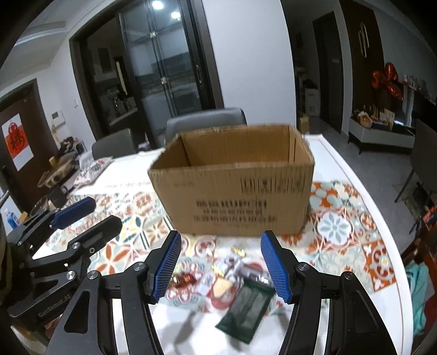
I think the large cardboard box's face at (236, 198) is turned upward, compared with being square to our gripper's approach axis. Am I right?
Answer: no
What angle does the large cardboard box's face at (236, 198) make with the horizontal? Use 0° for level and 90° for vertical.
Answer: 89 deg
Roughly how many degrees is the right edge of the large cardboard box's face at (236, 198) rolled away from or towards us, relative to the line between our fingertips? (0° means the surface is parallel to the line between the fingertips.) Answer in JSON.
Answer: {"direction": "towards", "degrees": 10}
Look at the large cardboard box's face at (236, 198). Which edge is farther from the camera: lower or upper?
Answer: lower
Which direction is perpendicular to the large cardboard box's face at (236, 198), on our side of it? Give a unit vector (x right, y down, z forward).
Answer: (-0.18, 0.61, -0.78)
